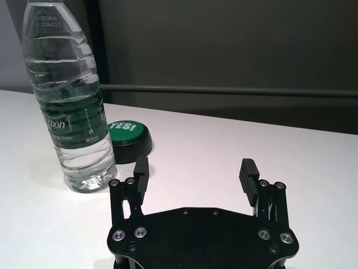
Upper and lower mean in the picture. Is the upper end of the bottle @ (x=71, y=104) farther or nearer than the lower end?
nearer

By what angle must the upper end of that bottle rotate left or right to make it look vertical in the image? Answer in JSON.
{"turn": "right", "degrees": 16}

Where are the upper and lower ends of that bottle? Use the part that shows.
(x=41, y=0) and (x=95, y=191)

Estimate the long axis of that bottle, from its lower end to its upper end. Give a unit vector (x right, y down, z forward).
(-0.01, -0.86, -0.51)

